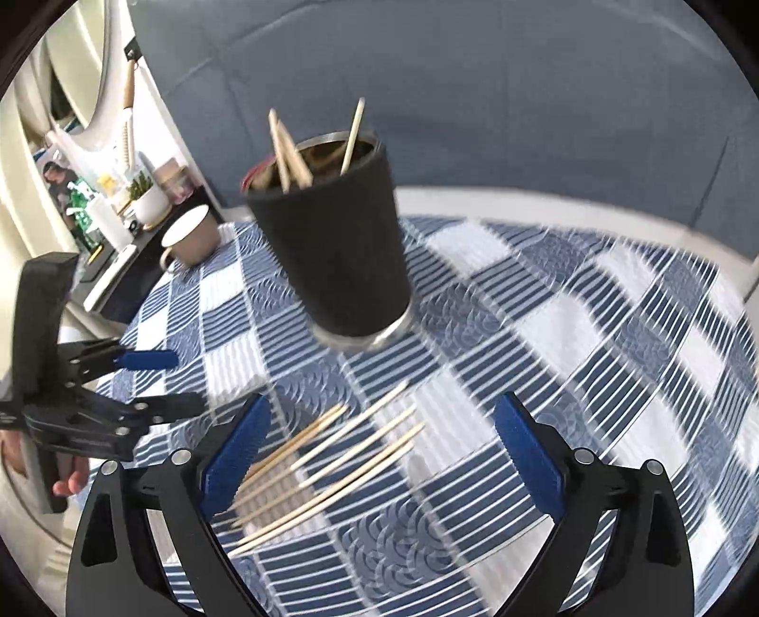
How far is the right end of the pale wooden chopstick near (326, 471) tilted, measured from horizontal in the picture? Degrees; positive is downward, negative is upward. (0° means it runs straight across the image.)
-33
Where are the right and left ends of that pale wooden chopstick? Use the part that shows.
(415, 407) and (232, 525)
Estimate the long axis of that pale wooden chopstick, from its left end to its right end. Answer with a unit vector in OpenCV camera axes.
(0.80, -0.55, 0.24)
